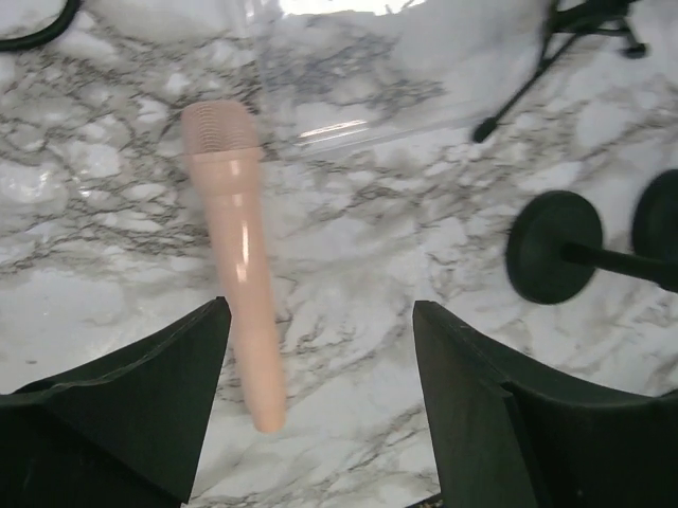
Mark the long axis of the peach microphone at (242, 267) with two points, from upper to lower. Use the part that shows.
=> (212, 101) and (273, 431)
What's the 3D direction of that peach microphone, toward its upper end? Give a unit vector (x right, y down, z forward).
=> x=-0.10, y=-0.94, z=-0.31
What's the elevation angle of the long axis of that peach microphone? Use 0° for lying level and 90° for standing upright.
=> 5°.
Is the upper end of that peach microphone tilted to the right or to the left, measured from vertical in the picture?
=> To the left.
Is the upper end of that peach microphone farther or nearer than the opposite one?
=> Nearer.
